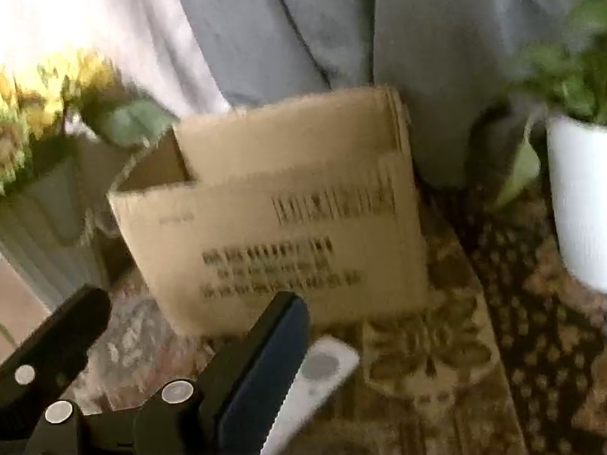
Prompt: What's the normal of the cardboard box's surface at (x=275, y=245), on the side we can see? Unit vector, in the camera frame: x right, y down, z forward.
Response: (-0.11, 0.59, -0.80)

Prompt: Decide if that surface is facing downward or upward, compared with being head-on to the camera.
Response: down

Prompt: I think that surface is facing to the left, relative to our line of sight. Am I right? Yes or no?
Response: yes

